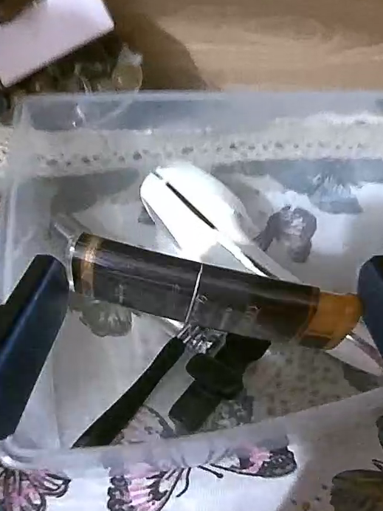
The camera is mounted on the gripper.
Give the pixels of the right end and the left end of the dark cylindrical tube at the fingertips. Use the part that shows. <357, 327> and <68, 257>
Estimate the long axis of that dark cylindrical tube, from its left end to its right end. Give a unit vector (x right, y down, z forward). [0.97, 0.25, 0.04]
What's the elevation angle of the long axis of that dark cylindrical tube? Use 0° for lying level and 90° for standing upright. 4°
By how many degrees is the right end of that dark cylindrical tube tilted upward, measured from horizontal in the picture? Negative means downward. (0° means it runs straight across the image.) -14
